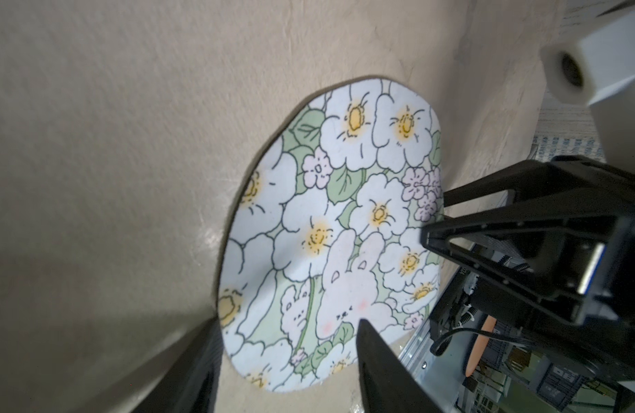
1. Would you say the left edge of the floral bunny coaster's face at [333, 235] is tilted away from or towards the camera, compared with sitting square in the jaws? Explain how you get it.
Normal (right, down, forward): x=0.62, y=0.27, z=-0.74
Line between the fingertips: x=1.00, y=-0.01, z=0.08
Result: Towards.
